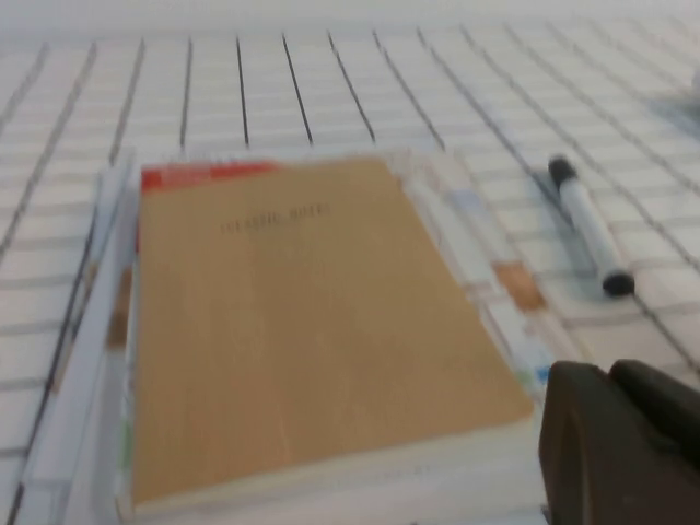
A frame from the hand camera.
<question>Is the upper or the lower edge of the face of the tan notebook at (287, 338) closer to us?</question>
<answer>The lower edge</answer>
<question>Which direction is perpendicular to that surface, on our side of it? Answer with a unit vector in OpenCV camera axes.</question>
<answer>(-0.03, -0.78, -0.62)</answer>
